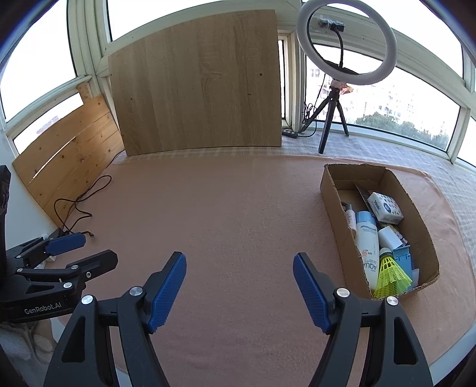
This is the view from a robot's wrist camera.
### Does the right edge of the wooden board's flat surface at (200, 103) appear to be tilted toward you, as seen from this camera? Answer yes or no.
Yes

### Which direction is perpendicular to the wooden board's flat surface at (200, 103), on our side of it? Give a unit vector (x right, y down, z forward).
x=-0.16, y=0.54, z=-0.82

